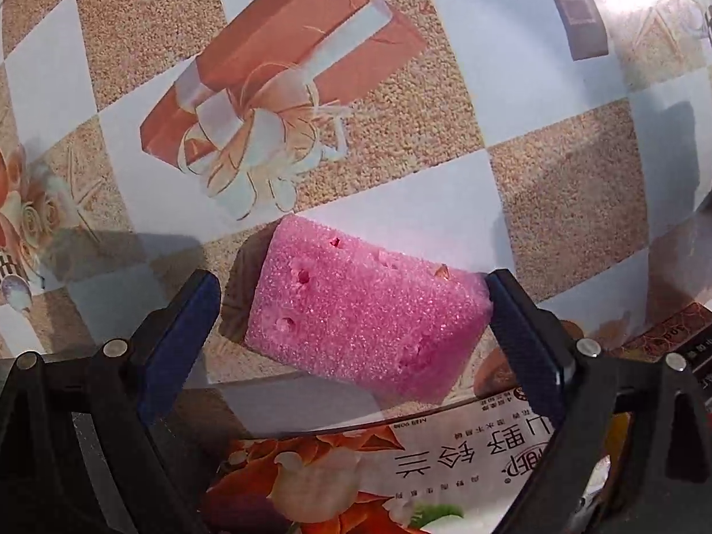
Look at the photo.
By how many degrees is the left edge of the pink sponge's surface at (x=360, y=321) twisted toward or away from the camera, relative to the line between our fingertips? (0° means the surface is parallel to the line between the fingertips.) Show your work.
Normal (right, down, forward): x=-0.02, y=0.23, z=-0.97
Line between the fingertips: x=1.00, y=0.00, z=0.03
Result: 3 degrees away
